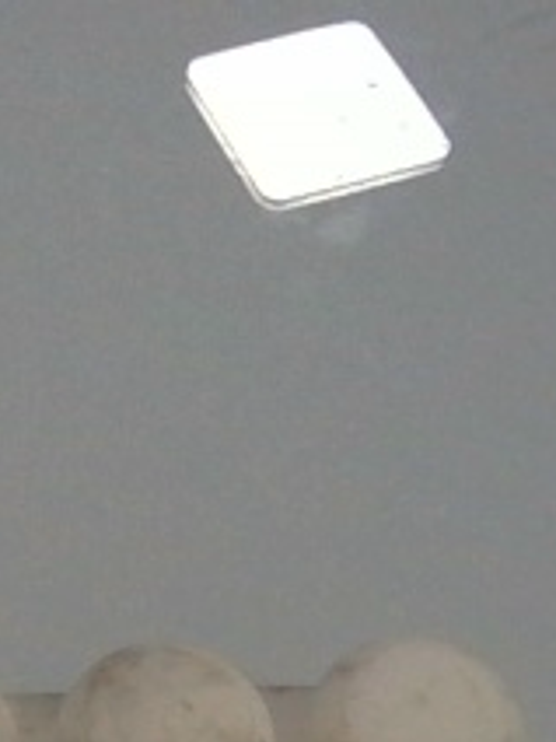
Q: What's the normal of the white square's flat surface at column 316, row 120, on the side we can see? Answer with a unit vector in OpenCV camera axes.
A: (0.17, -0.70, -0.69)
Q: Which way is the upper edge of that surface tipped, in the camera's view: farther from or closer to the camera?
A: farther
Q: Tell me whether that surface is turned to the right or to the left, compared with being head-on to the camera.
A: right
